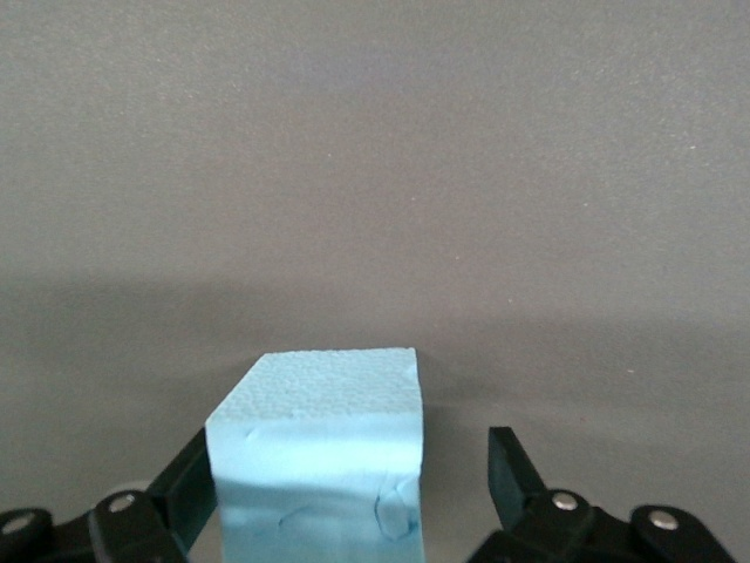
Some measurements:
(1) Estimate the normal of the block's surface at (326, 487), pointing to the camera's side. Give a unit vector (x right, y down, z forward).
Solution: x=-0.05, y=0.13, z=-0.99
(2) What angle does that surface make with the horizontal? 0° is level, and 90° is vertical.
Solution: 2°.
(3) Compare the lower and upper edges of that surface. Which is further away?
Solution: The lower edge.
